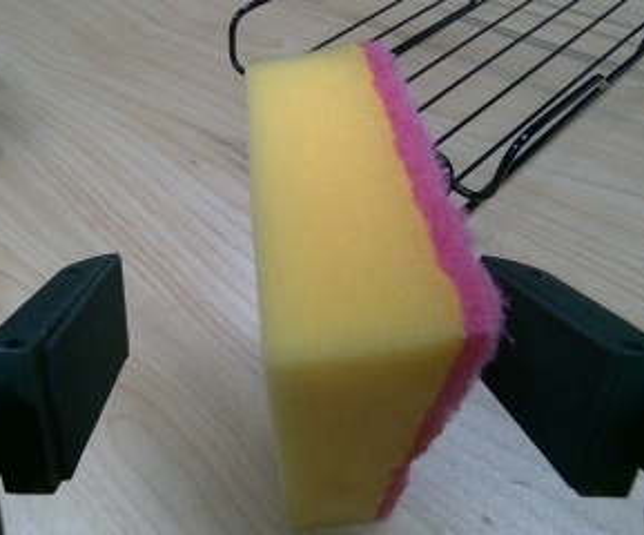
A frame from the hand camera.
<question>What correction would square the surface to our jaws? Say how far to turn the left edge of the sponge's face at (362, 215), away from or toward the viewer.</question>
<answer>turn it 8 deg toward the viewer</answer>
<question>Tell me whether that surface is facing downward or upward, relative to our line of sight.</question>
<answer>up</answer>
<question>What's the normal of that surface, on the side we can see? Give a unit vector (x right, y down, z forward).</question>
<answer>[-0.02, -0.61, -0.80]</answer>
